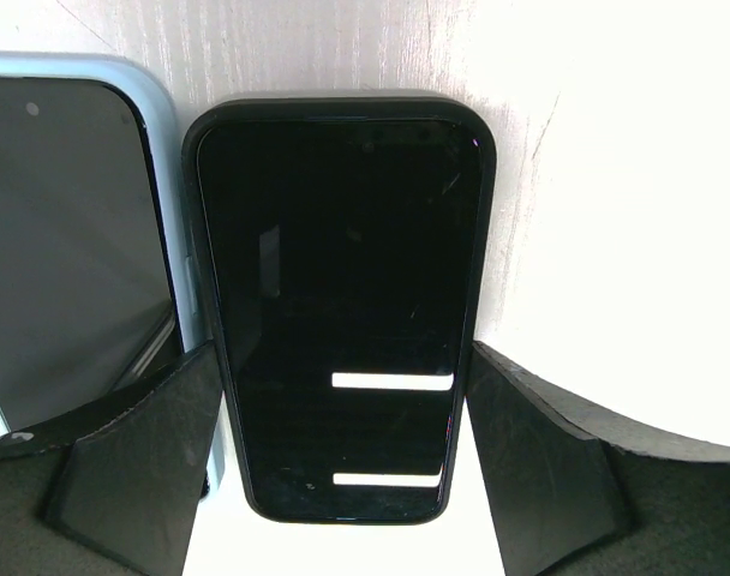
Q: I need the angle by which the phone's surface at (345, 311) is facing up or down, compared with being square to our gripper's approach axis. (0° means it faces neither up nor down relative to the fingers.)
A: 20 degrees up
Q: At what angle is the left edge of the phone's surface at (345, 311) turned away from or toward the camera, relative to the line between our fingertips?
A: 2 degrees away
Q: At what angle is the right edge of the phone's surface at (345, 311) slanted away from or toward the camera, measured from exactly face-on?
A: 3 degrees toward
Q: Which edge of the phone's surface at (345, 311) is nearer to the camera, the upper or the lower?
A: upper
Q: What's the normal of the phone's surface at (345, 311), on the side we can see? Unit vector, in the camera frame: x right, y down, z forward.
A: x=0.00, y=0.50, z=-0.87
